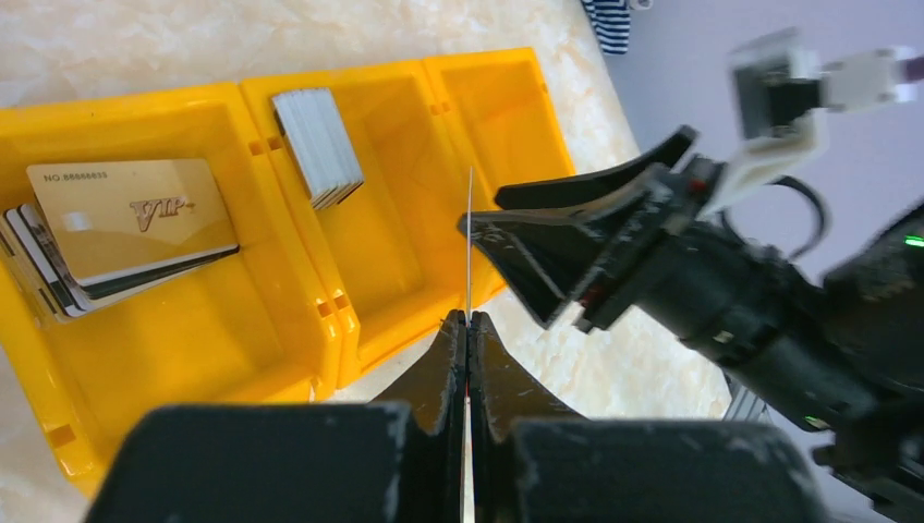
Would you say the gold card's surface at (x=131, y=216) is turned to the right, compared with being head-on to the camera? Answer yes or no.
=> yes
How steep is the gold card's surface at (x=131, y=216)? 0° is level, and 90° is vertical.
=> 19°
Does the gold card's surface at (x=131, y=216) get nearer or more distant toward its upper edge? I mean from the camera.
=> more distant
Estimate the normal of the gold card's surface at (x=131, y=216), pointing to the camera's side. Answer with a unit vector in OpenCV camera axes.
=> [0.83, -0.19, -0.53]
